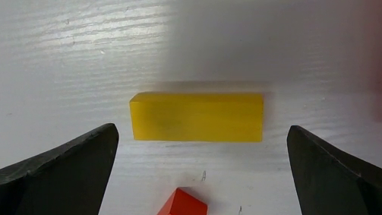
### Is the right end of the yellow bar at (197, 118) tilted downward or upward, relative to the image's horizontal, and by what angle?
0 degrees

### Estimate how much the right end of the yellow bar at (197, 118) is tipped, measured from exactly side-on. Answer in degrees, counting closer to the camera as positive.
9

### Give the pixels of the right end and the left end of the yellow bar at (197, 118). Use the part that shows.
(263, 118) and (129, 117)

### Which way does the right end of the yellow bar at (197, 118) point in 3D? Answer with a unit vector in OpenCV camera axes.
x=0.99, y=0.01, z=-0.17

